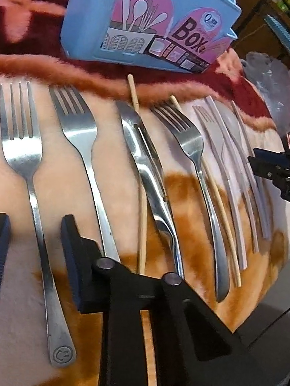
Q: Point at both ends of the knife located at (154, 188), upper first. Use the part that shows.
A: (117, 101) and (180, 278)
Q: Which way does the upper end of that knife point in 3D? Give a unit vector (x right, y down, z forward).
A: x=-0.36, y=-0.93, z=0.03
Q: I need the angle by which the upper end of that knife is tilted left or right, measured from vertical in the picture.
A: 20 degrees left
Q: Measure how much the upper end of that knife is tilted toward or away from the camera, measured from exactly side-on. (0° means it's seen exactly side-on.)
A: 2 degrees away
